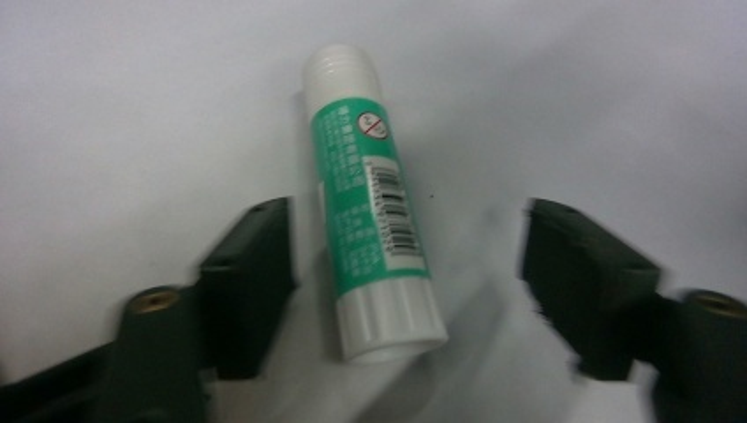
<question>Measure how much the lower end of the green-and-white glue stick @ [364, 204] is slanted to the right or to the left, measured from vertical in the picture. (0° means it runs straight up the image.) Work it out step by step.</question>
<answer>Ends: lower [396, 359]; upper [331, 45]
Result: 12 degrees right</answer>
